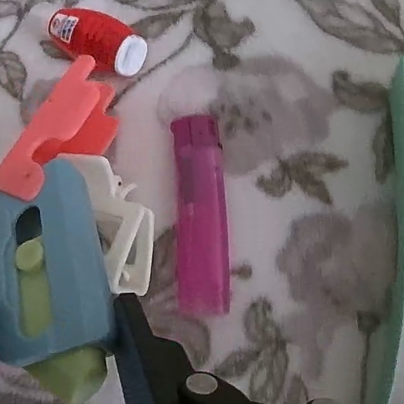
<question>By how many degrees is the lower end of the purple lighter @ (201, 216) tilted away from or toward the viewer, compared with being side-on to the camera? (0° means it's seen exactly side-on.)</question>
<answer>15 degrees toward.</answer>
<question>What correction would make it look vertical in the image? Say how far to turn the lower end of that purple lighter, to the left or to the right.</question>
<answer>Turn it 3 degrees left.</answer>
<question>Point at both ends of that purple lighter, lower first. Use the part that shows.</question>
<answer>(203, 318) and (194, 114)</answer>
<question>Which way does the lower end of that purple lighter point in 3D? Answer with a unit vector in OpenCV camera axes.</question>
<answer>[0.05, 0.96, -0.28]</answer>
